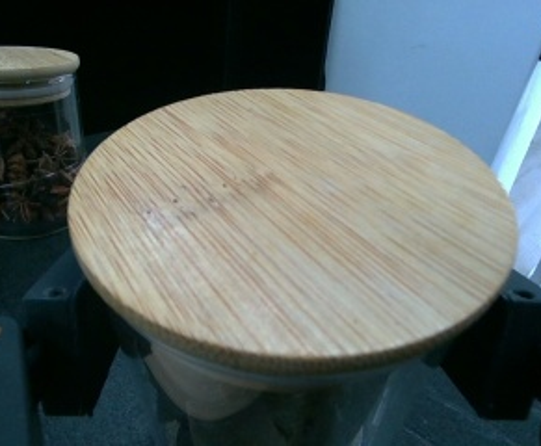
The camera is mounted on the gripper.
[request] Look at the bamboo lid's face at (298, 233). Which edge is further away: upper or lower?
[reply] Upper
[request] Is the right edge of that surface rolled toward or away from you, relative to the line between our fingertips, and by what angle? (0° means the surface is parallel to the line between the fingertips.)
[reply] 0°
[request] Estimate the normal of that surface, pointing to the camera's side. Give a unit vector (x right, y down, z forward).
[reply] (0.07, -0.75, -0.65)
